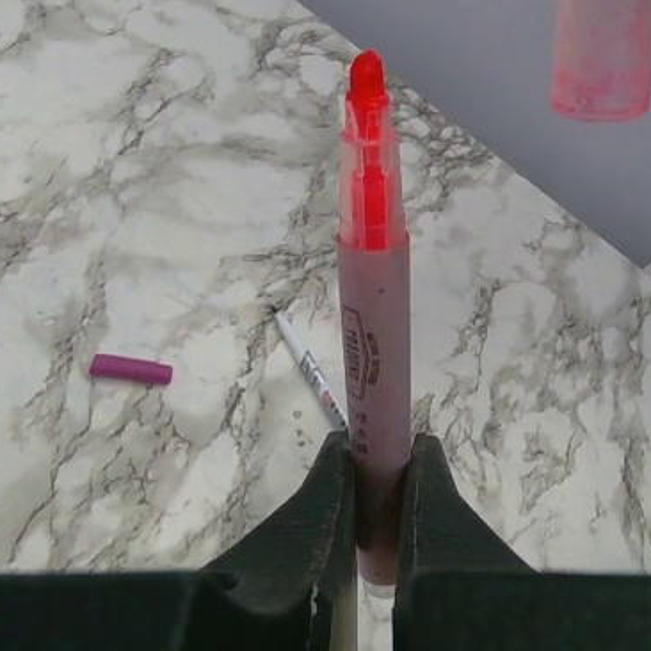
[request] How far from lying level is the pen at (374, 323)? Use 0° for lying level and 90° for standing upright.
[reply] 54°.
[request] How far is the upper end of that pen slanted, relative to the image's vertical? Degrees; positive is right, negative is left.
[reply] -2
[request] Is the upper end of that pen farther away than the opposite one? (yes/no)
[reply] No.
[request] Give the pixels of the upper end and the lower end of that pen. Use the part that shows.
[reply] (366, 52) and (383, 584)
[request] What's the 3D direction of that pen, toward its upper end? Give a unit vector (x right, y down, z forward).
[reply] x=-0.06, y=-0.88, z=-0.47
